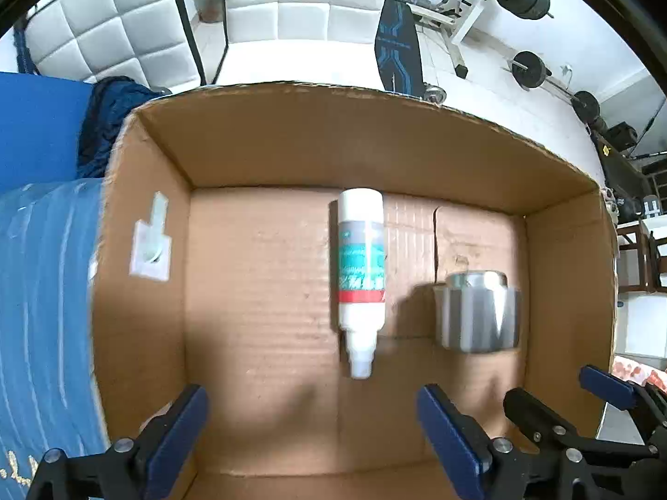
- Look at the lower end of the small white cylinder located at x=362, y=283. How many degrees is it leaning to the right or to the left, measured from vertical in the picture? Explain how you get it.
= Ends: lower x=358, y=378; upper x=362, y=188
Result: left by 1°
